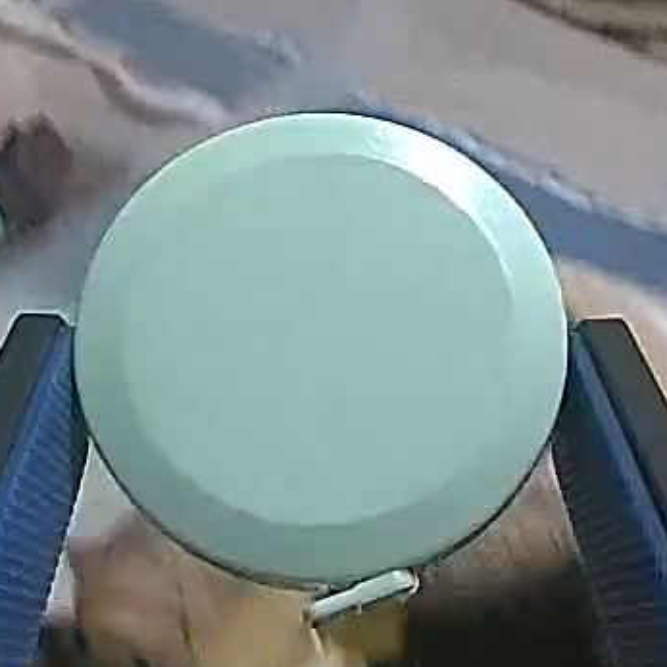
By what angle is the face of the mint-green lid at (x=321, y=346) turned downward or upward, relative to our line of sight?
17° upward.
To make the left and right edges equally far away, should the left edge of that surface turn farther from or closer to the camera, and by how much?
Turn it 3° closer to the camera.
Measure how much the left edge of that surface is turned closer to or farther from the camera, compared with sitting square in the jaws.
4° farther from the camera.
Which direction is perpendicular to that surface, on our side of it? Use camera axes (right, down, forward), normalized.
x=-0.05, y=-0.30, z=-0.95
